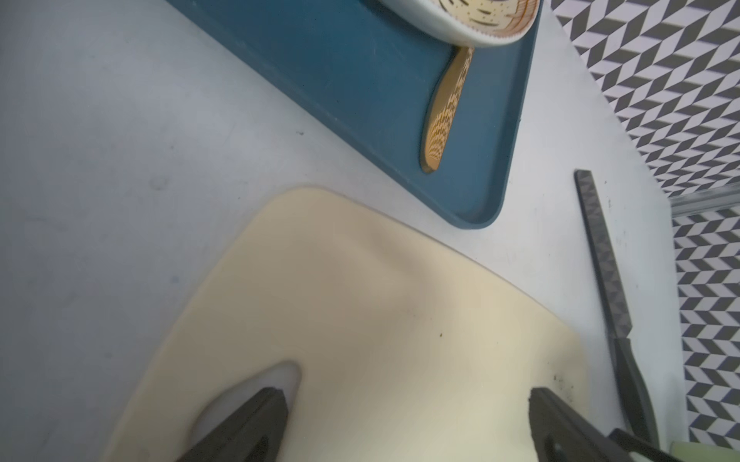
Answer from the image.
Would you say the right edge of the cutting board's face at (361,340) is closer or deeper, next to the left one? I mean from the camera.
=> deeper
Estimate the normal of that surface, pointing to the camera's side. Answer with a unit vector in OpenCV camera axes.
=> [0.52, -0.17, -0.84]
